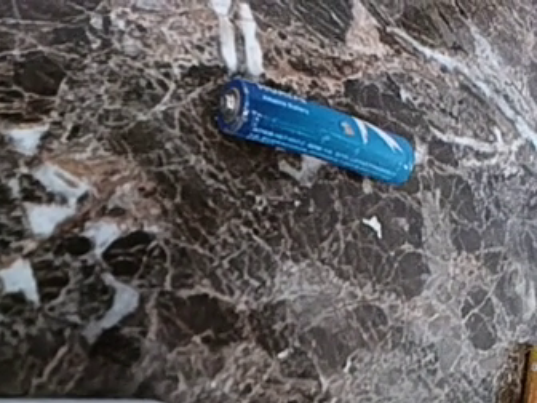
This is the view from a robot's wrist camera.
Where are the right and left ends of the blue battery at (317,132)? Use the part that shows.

(413,167) and (219,103)

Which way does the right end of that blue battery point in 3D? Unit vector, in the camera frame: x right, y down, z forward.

[0.83, 0.17, 0.53]

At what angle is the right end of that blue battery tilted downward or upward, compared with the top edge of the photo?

Down by 18°

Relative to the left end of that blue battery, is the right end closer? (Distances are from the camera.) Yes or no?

No

